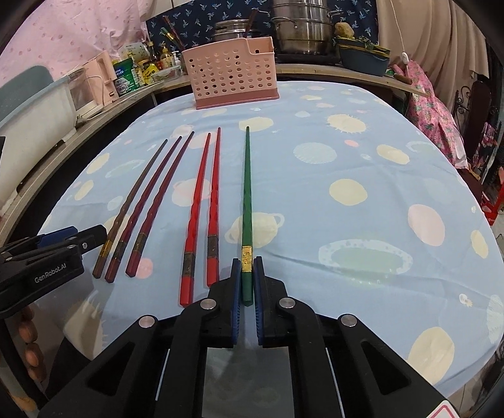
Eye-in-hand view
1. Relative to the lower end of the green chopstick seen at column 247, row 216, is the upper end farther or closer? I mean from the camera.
Farther.
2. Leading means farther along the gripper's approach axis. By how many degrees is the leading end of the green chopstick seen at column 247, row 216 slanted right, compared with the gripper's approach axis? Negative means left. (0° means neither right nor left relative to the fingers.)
0
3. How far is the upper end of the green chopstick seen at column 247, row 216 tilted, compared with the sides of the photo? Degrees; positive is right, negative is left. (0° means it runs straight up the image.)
0
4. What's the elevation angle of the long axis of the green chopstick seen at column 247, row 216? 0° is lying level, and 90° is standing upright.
1°.
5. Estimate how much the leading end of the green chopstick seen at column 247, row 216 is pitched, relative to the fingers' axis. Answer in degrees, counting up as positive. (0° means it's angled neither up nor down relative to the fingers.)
33
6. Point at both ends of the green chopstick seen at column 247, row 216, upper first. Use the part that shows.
column 247, row 126 and column 247, row 306
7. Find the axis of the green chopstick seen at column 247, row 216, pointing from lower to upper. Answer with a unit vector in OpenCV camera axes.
x=-0.01, y=-0.71, z=0.70
